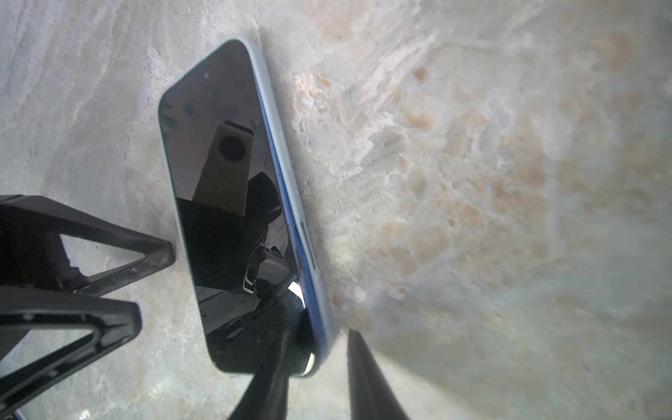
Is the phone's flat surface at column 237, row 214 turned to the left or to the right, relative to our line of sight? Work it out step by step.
Normal (right, down, forward): (-0.33, 0.07, -0.94)
Result: left
